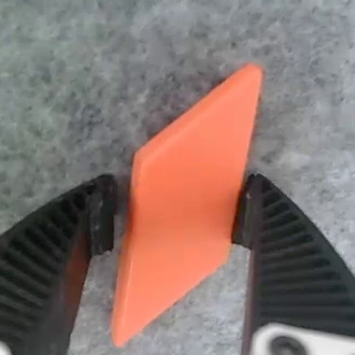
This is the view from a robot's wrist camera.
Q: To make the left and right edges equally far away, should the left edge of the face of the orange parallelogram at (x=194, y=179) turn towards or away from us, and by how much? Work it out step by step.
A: Normal (right, down, forward): (0.32, 0.37, -0.87)
Result: Turn it away from us by 22°.
